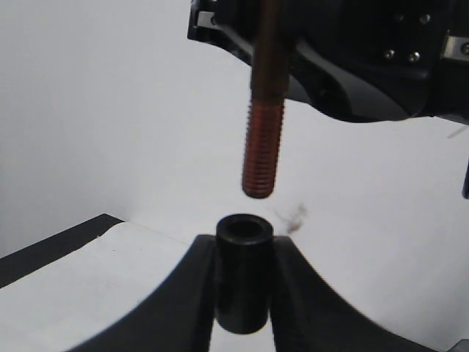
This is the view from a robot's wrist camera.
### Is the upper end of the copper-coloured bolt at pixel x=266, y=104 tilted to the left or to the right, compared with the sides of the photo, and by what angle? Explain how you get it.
Ends: upper x=273, y=0; lower x=260, y=198
Result: Right by 4°

